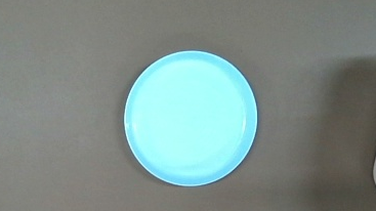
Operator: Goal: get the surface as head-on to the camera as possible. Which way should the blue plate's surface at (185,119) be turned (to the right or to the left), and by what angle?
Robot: turn it 4° to the left
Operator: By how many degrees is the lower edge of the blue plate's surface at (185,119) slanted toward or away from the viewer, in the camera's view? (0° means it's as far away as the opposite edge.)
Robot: 3° toward the viewer
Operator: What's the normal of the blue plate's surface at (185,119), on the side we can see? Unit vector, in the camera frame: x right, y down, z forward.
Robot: [0.08, -0.08, -0.99]
